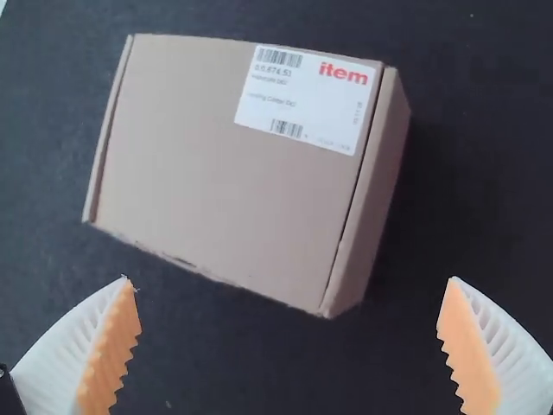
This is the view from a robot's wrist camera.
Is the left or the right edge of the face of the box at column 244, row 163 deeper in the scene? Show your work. Normal (right, down, forward): (-0.34, -0.05, -0.94)
Result: The left edge
